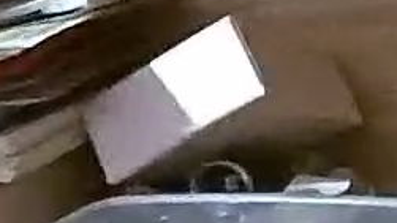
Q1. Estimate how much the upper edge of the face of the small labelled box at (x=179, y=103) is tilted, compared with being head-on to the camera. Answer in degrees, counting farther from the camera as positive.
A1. 4

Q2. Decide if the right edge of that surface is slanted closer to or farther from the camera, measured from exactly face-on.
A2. closer

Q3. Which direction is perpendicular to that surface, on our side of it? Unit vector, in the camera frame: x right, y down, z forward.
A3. (-0.55, -0.05, -0.83)

